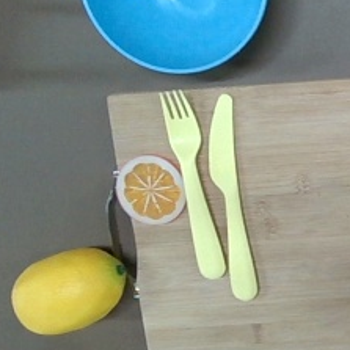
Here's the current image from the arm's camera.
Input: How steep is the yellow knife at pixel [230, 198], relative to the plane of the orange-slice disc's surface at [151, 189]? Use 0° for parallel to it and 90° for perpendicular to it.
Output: 0 degrees
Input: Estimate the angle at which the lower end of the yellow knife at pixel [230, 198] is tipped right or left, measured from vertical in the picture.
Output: right by 9 degrees
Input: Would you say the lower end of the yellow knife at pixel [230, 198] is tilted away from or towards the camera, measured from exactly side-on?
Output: away from the camera
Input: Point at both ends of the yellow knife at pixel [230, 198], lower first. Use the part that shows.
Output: [247, 300] and [214, 95]
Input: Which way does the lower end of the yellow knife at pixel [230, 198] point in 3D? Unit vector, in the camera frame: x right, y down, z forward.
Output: (0.16, 0.97, 0.15)
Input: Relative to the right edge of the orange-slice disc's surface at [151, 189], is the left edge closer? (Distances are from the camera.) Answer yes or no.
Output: no
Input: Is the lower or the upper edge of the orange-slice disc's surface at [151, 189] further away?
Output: the lower edge
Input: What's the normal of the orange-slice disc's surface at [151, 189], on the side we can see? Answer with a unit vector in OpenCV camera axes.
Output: (-0.37, 0.20, -0.91)
